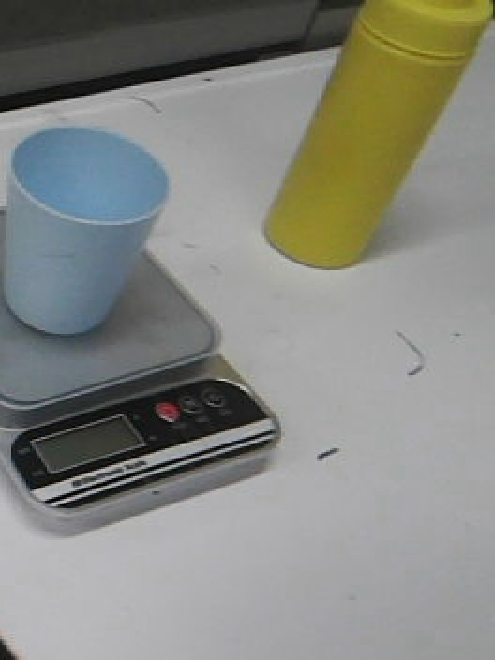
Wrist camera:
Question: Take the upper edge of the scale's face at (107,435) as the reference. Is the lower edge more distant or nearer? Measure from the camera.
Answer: nearer

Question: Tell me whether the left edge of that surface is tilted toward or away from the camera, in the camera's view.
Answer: toward the camera

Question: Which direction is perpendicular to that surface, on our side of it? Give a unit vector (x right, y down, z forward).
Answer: x=0.39, y=-0.64, z=-0.66

